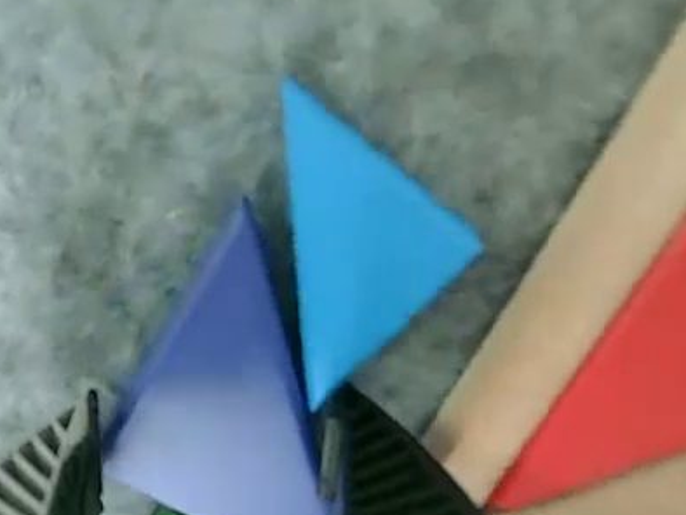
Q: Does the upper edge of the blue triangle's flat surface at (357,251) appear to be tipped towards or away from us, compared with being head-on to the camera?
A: towards
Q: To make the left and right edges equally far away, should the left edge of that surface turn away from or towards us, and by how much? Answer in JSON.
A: {"turn": "away", "degrees": 10}
